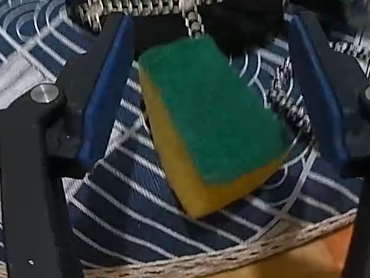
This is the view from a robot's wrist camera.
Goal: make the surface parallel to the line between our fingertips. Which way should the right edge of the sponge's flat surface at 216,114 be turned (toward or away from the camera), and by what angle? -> Turn it 4 deg toward the camera.
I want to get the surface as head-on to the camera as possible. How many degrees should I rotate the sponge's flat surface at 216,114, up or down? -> Turn it 34 deg down.
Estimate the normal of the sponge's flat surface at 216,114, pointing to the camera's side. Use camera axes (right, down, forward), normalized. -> (0.03, -0.51, -0.86)
